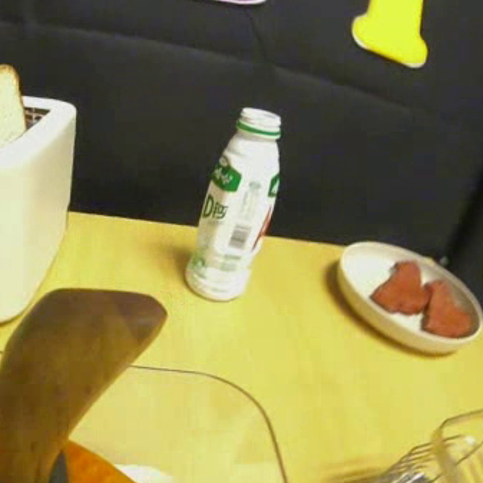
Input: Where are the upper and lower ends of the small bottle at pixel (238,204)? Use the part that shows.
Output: (258,109) and (210,299)
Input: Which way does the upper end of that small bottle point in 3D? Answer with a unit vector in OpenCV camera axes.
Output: (0.25, -0.91, -0.34)
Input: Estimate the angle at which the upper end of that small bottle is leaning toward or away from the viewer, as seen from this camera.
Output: toward the viewer by 16 degrees
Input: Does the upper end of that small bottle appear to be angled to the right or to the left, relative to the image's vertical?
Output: to the right
